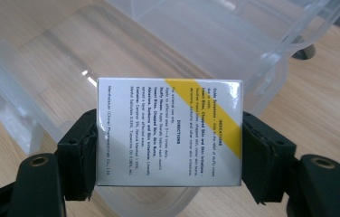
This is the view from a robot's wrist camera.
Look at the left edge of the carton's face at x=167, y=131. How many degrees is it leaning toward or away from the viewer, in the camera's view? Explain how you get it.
Normal (right, down, forward): [0.11, -0.02, -0.99]
Result: toward by 6°
